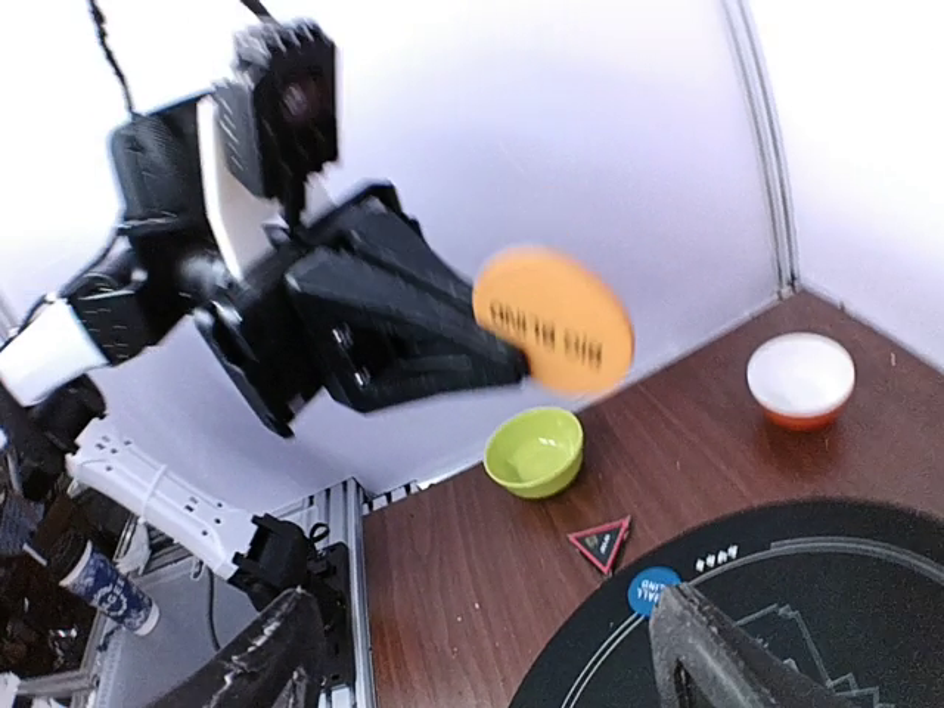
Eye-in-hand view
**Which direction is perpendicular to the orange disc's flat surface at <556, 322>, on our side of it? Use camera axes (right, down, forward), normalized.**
x=-0.58, y=0.55, z=-0.60

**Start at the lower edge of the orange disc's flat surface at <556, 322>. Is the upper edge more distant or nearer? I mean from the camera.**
Nearer

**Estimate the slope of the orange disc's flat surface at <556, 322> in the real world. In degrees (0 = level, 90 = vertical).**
84 degrees

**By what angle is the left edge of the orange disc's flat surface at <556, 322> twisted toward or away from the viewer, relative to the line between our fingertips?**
35 degrees away from the viewer

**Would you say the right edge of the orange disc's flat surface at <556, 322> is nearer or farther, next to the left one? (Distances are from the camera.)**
Nearer

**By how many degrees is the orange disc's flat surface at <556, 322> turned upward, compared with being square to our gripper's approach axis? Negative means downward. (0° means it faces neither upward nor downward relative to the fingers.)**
-18

